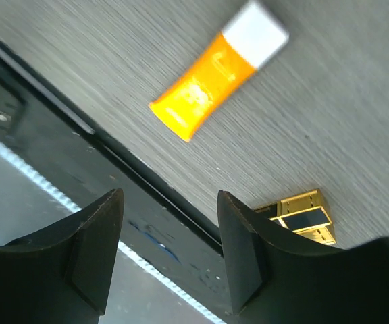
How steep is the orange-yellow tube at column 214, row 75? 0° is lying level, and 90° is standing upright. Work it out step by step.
Ends: upper column 271, row 15; lower column 167, row 126
Axis, lower to upper (right, down, forward): [0.60, -0.48, -0.64]
Up: [-0.25, 0.54, -0.81]
Result: 6°
